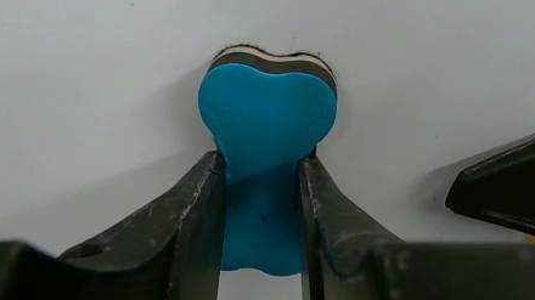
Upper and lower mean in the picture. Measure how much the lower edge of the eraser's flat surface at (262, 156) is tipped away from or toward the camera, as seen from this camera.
Away by 27 degrees.
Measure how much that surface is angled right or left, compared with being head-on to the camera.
Left by 4 degrees.
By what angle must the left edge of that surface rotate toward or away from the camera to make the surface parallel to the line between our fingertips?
Turn it toward the camera by 1 degree.
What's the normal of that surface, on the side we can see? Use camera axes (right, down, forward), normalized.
x=-0.05, y=0.45, z=-0.89
